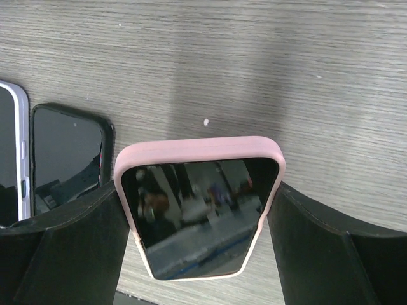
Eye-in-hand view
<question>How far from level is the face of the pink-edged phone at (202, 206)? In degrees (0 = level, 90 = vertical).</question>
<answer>30°</answer>
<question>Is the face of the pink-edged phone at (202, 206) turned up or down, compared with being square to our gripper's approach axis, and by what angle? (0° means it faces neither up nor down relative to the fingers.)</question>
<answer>11° up</answer>
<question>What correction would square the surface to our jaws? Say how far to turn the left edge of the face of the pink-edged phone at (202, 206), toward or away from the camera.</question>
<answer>turn it 5° away from the camera</answer>
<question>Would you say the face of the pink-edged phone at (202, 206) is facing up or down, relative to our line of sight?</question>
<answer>down</answer>
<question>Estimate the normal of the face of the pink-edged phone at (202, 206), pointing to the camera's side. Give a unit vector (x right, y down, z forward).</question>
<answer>x=0.08, y=0.63, z=-0.77</answer>
